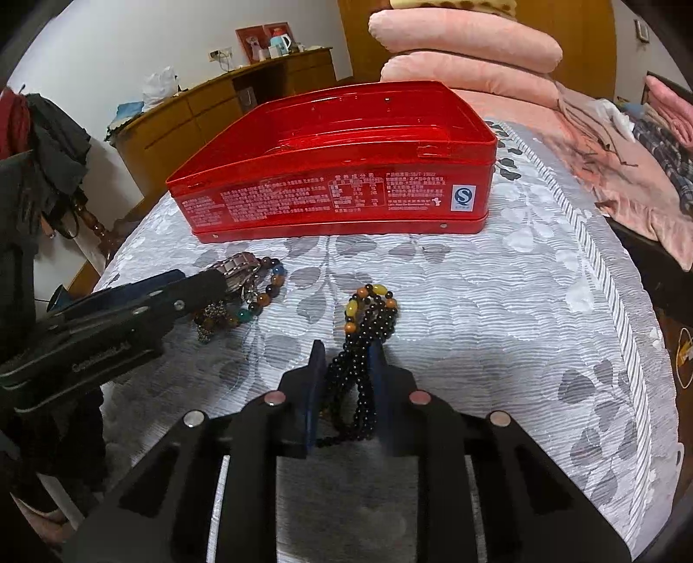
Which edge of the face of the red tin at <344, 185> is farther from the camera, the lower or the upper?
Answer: the lower edge
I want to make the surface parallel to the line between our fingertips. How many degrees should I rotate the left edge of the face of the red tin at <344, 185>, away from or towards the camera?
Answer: turn it 8° towards the camera
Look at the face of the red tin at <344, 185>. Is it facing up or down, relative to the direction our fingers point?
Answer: down
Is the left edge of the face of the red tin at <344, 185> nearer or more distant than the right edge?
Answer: more distant
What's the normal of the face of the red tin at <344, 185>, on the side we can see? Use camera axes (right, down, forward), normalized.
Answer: [-0.14, 0.78, -0.61]
